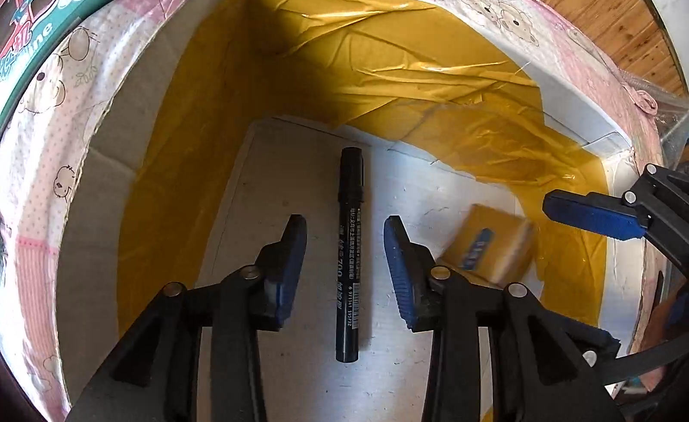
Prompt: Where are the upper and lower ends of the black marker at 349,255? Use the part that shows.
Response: 351,147 and 345,362

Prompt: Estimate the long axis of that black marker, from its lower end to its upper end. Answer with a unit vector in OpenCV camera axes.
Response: (0.03, -0.99, 0.14)

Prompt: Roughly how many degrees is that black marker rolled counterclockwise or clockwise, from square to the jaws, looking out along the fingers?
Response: clockwise by 2°

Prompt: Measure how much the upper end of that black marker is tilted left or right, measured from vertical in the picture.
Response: right by 2°

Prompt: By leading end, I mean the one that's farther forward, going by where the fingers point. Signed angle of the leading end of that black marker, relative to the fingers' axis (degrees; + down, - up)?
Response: -55

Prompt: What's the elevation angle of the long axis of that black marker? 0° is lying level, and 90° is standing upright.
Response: 1°

